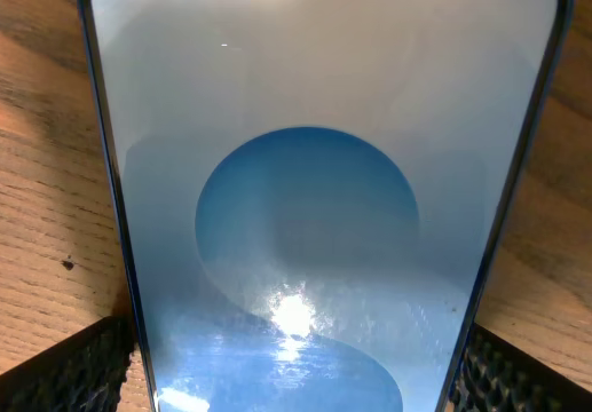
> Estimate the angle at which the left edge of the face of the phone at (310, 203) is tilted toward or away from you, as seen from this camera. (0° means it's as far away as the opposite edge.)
Toward by 2 degrees
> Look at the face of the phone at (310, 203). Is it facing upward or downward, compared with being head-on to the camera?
Down
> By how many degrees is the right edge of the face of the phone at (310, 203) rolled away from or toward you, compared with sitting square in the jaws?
0 degrees
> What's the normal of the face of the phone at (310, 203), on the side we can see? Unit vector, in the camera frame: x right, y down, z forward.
(0.00, 0.38, -0.93)
